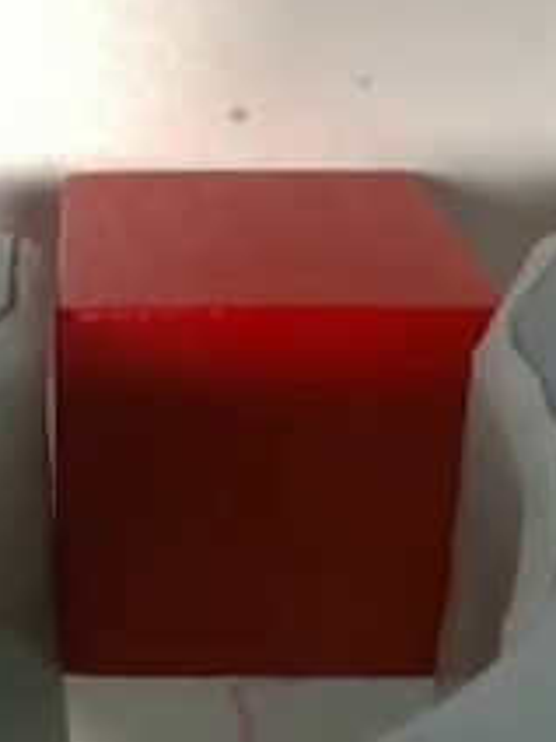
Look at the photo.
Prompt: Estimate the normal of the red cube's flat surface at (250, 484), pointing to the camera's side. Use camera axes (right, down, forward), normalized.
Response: x=0.13, y=0.41, z=-0.90

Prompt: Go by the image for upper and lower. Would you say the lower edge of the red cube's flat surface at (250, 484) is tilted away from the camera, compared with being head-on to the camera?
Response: Yes

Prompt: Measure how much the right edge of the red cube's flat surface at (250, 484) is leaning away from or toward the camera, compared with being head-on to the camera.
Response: 7° away from the camera

